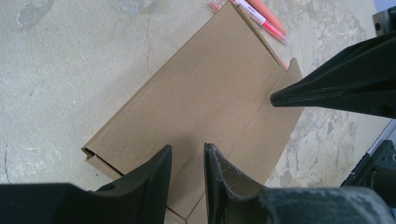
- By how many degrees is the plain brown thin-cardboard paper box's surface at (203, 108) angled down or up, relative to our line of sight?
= up by 5°
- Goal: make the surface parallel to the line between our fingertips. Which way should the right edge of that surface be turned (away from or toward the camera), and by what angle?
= turn it toward the camera by 25°
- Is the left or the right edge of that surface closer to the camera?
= the left edge
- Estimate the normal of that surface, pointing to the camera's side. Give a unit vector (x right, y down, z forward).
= [0.42, -0.07, -0.90]
